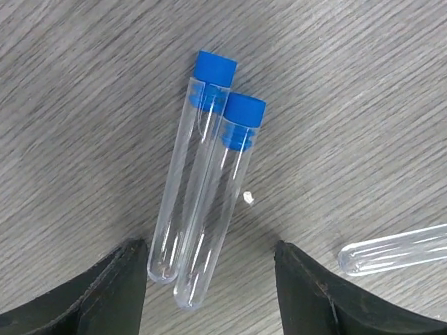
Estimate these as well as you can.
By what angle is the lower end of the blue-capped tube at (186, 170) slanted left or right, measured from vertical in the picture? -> 14 deg left
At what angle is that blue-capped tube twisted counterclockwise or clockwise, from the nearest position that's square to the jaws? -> 17 deg clockwise
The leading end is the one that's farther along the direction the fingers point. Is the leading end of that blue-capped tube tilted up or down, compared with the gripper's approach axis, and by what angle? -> 64 deg up
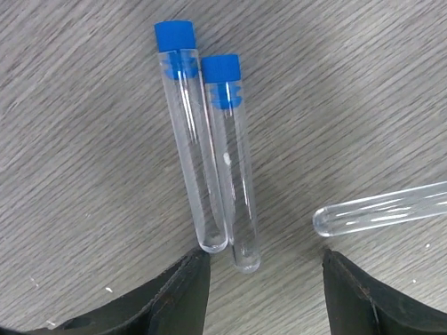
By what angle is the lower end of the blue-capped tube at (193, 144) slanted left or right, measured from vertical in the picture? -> 11 deg right
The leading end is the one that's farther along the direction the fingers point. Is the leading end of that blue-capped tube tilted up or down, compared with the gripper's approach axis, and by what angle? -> 65 deg up
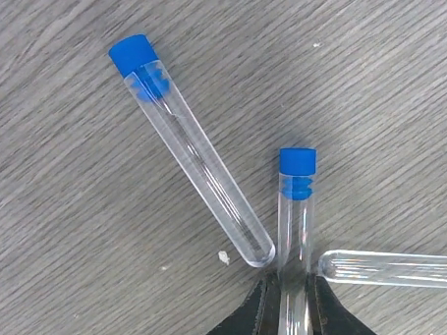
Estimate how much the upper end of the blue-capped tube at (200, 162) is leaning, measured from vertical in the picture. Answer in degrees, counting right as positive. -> -32
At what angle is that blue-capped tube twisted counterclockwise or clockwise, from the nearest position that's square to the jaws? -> 31 deg counterclockwise
